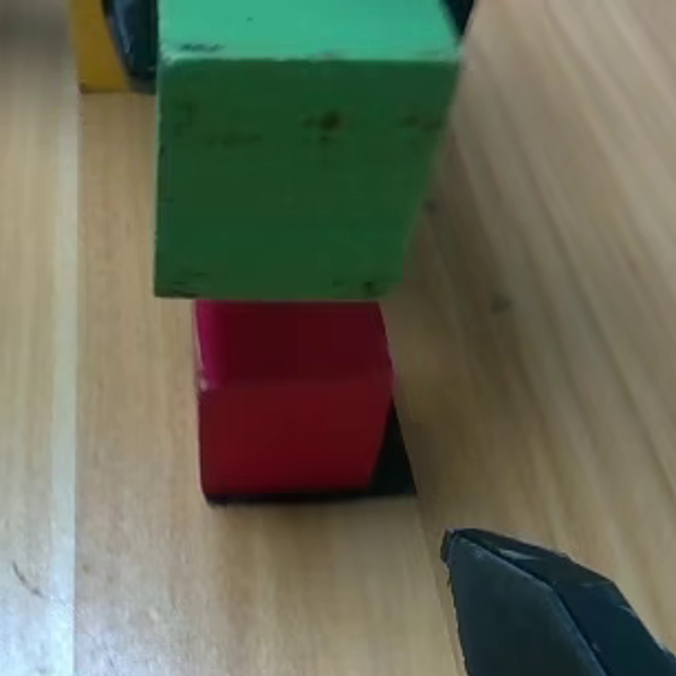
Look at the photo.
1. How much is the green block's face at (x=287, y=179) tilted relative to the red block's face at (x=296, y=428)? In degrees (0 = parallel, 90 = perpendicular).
3°
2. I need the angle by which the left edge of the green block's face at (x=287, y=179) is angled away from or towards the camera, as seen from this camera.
6° towards
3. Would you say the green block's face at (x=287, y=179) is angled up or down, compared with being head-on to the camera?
down
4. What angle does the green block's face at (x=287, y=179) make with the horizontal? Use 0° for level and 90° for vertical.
89°
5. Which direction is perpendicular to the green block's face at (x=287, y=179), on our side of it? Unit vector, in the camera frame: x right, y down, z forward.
x=0.11, y=0.70, z=-0.70
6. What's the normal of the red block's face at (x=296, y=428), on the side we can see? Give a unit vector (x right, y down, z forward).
x=0.16, y=0.68, z=-0.71
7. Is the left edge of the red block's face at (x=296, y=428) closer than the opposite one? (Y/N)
Y
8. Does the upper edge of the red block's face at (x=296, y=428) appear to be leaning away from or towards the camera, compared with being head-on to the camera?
towards
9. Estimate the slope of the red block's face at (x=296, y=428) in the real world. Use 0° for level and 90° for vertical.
88°
